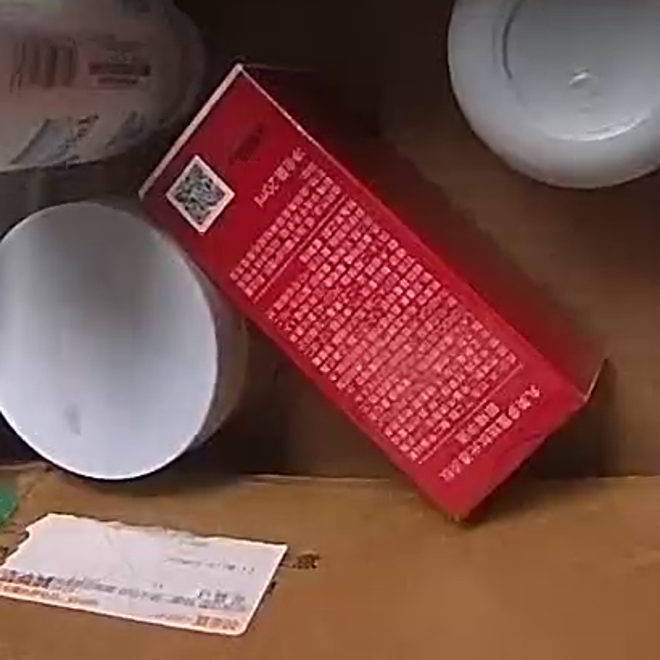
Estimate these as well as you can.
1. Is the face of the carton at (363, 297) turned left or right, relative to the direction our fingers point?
Left
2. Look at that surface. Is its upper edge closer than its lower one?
Yes
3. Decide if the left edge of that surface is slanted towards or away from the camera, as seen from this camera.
Away
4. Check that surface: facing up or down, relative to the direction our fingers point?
Up
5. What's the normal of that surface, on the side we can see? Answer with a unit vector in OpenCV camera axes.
x=-0.34, y=0.22, z=-0.91
